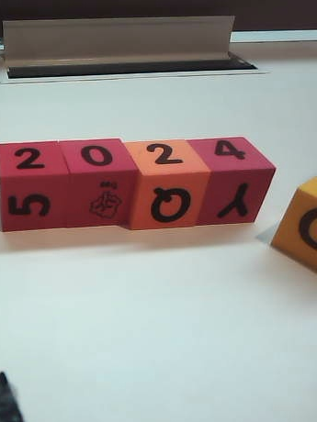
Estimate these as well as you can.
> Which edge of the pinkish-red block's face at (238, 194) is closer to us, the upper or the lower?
upper
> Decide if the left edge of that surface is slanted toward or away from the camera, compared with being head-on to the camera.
toward
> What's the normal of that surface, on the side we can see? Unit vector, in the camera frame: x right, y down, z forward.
(0.33, 0.60, -0.73)
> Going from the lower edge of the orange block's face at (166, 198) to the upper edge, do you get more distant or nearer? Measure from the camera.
nearer
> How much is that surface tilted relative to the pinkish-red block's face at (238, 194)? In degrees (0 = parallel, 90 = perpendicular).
0°
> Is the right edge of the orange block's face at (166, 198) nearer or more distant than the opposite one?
more distant
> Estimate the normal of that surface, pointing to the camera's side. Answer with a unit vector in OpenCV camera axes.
(0.33, 0.59, -0.74)
